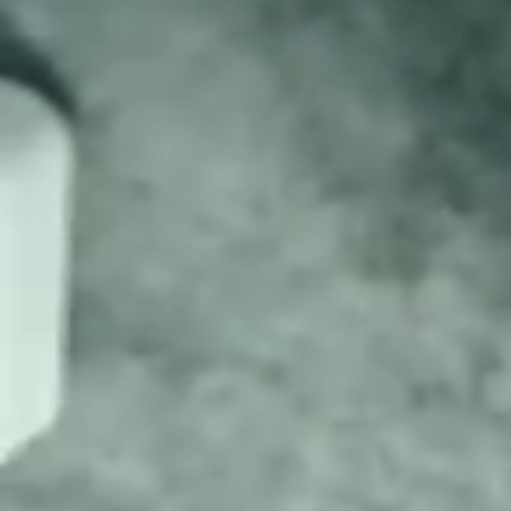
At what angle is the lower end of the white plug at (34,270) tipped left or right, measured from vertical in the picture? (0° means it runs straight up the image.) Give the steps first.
Ends: lower (32,458); upper (37,83)
Result: 1 degree left.

